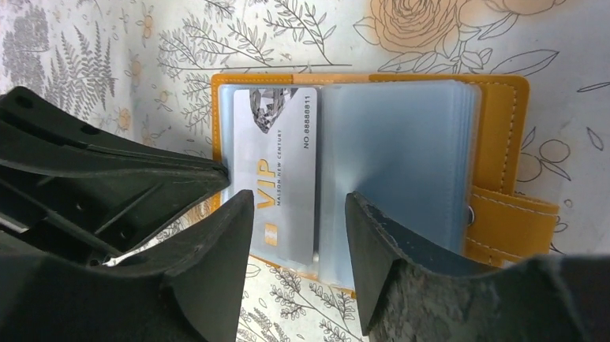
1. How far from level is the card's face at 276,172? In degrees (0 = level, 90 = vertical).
3°
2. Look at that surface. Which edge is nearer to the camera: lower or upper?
upper
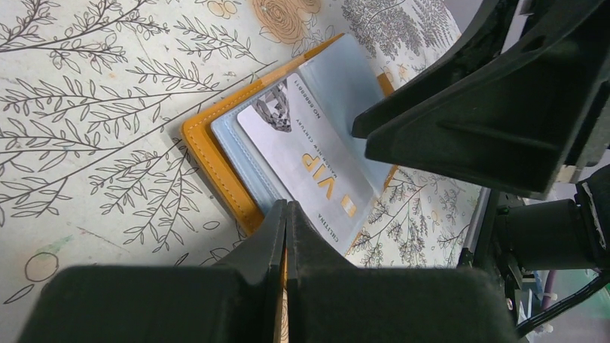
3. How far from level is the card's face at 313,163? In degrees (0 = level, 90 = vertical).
2°
